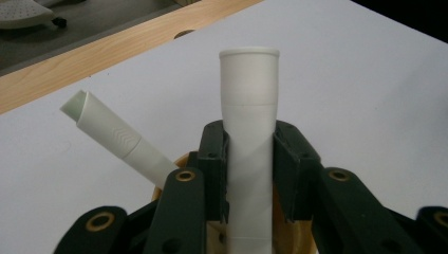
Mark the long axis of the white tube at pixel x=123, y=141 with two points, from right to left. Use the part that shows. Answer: x=169, y=179 and x=71, y=98
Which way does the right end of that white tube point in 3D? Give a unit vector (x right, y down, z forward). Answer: [0.54, 0.66, 0.52]
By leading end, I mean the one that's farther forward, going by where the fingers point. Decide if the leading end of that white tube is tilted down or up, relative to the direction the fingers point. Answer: down
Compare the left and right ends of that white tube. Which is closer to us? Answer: the left end
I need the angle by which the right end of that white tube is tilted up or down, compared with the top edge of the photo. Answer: 39 degrees down
